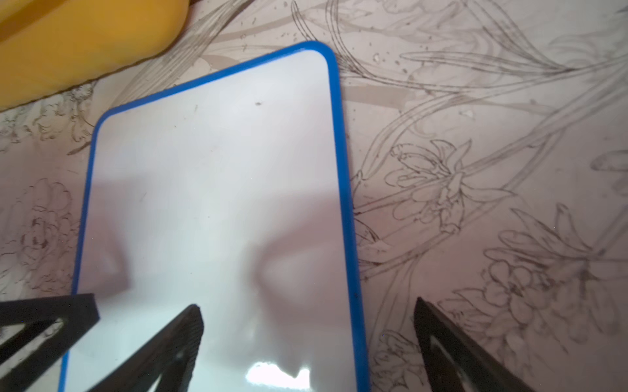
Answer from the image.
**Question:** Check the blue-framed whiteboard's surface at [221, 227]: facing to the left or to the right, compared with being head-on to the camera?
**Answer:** left

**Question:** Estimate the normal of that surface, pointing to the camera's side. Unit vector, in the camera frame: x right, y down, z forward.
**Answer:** (-0.29, -0.16, -0.94)

